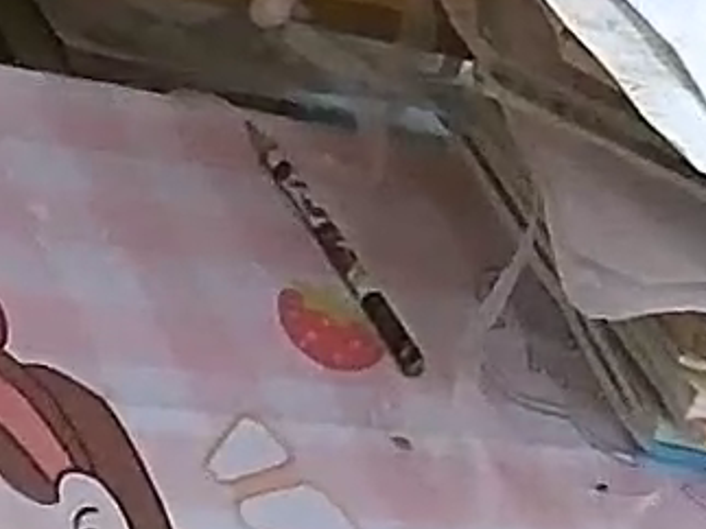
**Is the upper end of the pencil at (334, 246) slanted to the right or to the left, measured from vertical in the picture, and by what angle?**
35 degrees left

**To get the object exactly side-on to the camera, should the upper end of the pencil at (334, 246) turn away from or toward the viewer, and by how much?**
turn it 40 degrees toward the viewer

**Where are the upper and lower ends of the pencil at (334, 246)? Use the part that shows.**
(244, 120) and (419, 375)

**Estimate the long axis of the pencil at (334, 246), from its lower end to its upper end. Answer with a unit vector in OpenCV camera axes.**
(-0.47, -0.62, 0.63)

